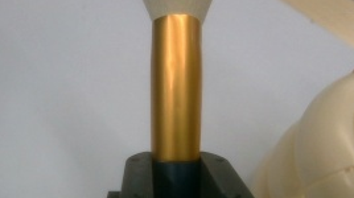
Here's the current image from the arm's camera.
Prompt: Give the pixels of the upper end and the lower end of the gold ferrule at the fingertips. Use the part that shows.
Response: x=178, y=14 and x=175, y=161

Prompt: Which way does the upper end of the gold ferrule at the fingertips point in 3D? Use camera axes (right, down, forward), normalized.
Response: (0.01, -1.00, 0.06)

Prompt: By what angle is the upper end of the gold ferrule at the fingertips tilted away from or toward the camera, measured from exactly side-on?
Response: away from the camera by 5°

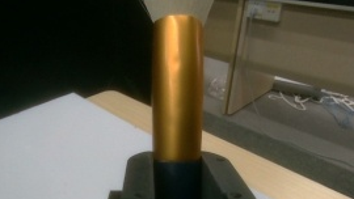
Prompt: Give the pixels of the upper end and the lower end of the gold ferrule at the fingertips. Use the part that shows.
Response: x=180, y=15 and x=175, y=160

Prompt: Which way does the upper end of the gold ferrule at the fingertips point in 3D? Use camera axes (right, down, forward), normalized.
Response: (0.03, -0.99, 0.17)

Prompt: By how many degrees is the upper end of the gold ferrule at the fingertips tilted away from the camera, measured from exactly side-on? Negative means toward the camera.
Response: 12

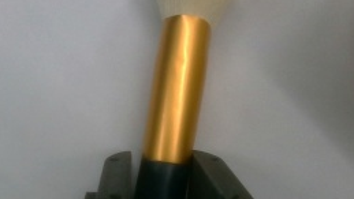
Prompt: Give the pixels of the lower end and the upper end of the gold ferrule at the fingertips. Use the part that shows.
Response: x=166, y=162 and x=188, y=16

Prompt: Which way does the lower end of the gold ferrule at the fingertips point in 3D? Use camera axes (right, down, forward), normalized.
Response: (-0.14, 0.98, -0.12)

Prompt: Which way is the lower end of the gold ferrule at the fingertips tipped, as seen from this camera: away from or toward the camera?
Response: toward the camera

